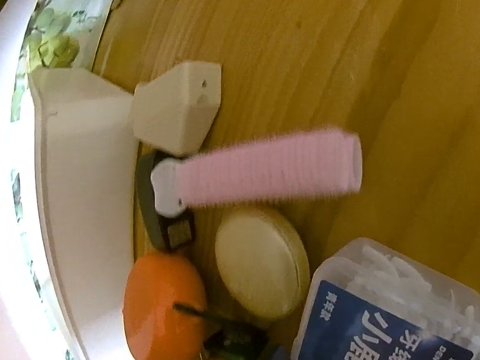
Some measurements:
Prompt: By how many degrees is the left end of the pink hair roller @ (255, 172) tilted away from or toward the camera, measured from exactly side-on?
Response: 45° away

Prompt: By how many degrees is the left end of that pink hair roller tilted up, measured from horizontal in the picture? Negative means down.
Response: -8

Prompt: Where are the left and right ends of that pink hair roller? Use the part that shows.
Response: (150, 192) and (362, 162)

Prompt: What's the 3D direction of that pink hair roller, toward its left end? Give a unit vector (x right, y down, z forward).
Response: [-0.74, 0.08, 0.66]

